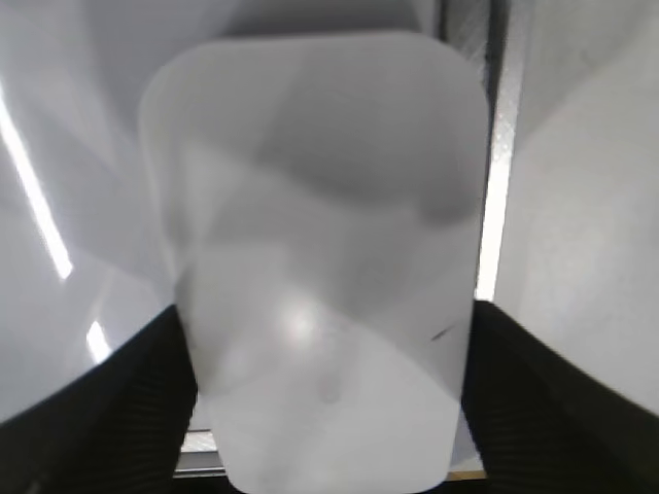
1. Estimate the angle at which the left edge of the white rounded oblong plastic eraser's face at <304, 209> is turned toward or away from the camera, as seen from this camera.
4° away from the camera
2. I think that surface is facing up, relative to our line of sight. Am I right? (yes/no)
no
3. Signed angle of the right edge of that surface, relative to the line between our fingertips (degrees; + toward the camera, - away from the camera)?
3
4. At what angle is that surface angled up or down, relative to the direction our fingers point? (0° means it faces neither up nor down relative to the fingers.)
1° down
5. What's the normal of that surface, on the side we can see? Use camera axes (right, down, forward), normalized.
(-0.02, 0.46, -0.89)
